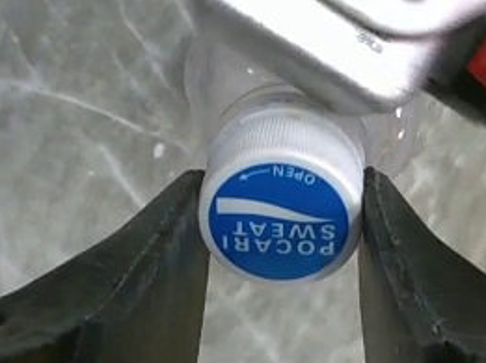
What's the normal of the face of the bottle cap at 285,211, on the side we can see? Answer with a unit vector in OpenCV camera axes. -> [-0.08, 0.48, -0.87]
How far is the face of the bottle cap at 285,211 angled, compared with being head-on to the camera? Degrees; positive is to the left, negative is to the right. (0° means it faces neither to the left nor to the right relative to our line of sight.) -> 2
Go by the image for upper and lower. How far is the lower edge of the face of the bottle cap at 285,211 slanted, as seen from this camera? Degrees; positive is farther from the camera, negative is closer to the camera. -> 31
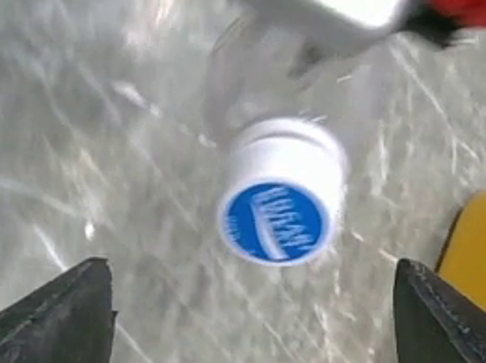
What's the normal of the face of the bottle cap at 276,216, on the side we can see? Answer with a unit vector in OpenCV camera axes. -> [-0.15, 0.53, -0.83]
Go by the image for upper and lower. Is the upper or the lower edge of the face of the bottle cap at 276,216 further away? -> Lower
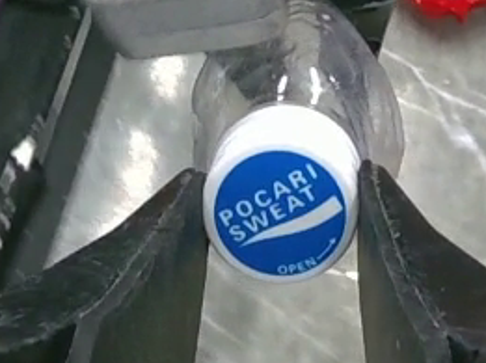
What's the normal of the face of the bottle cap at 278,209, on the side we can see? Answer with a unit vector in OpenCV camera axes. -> [-0.10, 0.32, -0.94]
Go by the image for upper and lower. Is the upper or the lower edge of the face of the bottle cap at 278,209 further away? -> Lower
